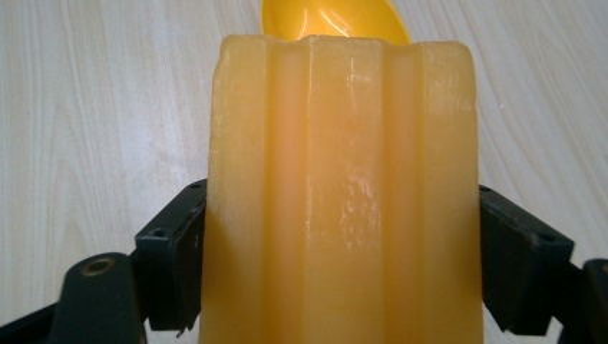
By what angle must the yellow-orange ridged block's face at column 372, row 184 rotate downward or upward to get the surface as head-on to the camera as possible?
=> turn it down by 3°
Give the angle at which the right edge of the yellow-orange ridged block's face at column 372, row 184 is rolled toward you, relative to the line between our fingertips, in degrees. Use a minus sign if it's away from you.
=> 1
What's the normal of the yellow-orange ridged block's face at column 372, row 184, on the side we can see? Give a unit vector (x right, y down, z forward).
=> x=0.00, y=-0.09, z=-1.00
